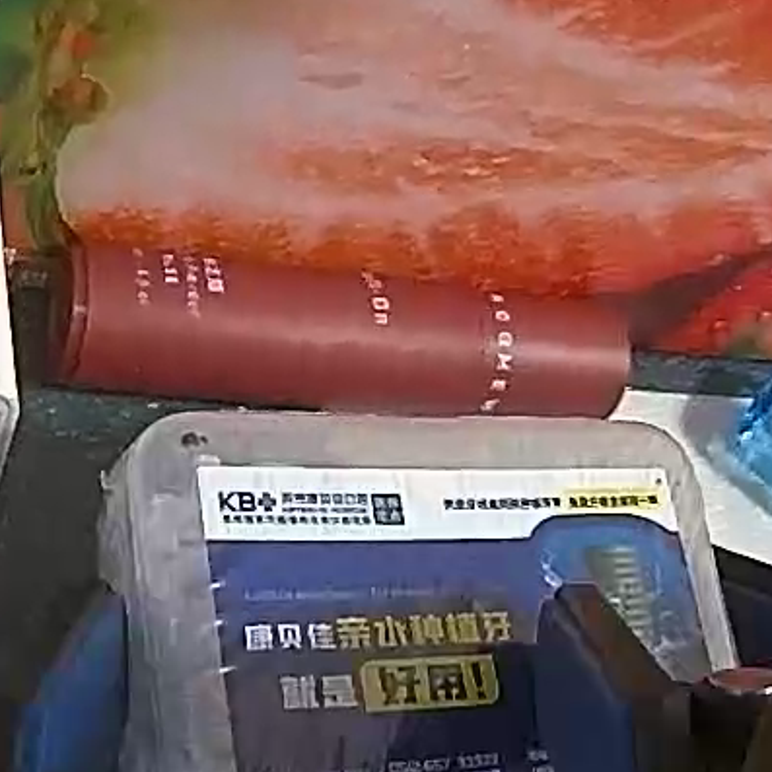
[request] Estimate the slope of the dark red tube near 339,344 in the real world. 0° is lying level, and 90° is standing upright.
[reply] 1°
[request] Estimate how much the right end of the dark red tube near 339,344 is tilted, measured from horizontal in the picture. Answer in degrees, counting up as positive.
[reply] -6
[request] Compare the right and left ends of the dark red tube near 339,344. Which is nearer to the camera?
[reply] left
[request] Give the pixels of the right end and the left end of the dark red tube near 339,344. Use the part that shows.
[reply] 630,374 and 48,312
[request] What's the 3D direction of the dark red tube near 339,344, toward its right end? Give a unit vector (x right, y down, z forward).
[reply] x=0.93, y=0.09, z=0.37
